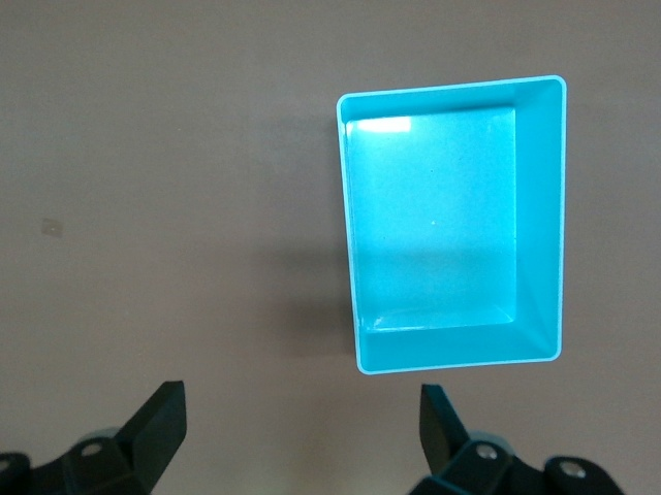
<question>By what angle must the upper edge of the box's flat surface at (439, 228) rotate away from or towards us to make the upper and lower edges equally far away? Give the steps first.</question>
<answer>Normal (right, down, forward): x=-0.03, y=0.17, z=-0.99
Result: Turn it 7 deg away from us</answer>
